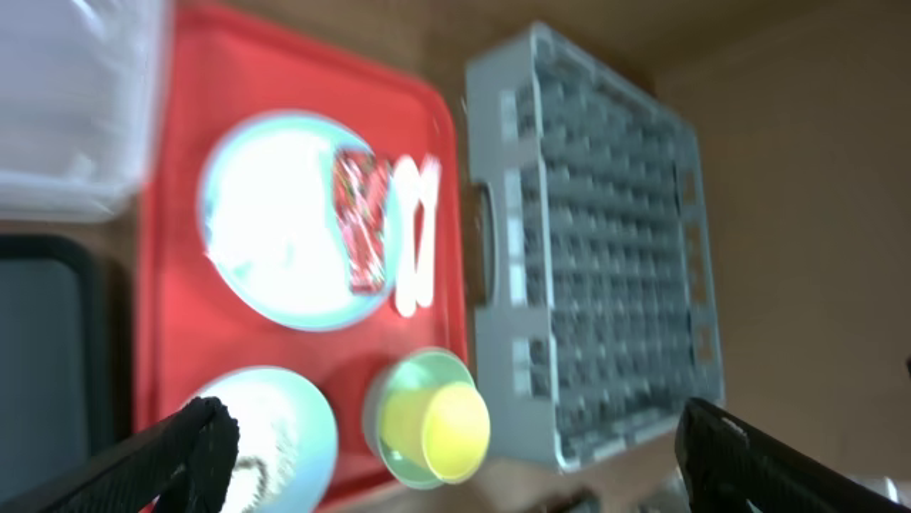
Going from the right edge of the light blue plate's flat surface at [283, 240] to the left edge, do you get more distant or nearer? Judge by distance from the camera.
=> Nearer.
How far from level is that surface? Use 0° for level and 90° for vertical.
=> 0°.
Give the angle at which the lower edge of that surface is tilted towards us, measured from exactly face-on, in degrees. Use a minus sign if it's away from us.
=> 10
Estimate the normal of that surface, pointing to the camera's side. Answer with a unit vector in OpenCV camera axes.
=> [0.68, -0.13, -0.72]
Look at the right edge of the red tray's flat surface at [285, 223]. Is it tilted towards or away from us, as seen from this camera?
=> Away from us.
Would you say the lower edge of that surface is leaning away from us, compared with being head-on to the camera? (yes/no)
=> No.
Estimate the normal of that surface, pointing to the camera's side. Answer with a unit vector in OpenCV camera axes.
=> [0.66, -0.13, -0.74]
